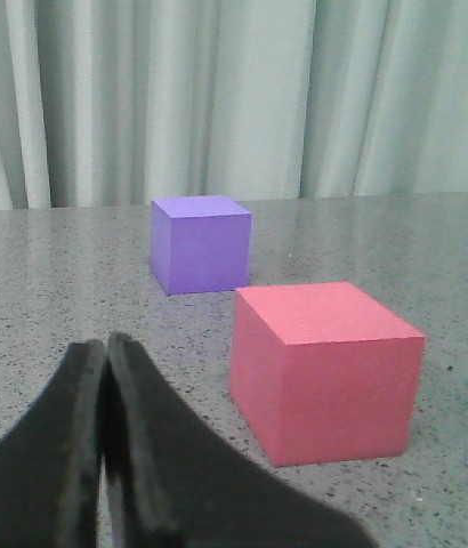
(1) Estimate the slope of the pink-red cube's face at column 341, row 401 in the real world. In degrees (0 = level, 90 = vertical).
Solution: 90°
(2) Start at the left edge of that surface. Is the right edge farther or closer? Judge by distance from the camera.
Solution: Farther
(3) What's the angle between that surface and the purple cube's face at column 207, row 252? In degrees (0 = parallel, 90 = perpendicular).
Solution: 3°
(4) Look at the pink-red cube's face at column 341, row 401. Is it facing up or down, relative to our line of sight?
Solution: Down
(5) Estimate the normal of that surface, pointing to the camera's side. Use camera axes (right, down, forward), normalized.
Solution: [0.30, 0.36, -0.88]
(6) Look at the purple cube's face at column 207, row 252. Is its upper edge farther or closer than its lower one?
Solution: Closer
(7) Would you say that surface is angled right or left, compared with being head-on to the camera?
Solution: Right
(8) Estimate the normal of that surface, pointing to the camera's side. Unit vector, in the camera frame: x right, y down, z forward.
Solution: [0.35, 0.37, -0.86]
